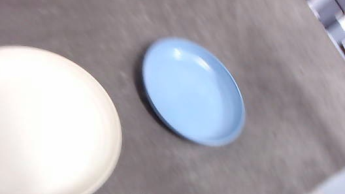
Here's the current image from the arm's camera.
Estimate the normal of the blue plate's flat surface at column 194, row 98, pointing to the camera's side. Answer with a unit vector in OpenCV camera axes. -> (0.55, -0.50, -0.68)
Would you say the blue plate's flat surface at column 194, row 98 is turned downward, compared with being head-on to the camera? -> No.
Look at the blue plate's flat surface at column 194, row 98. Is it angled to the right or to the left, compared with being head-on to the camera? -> Right.
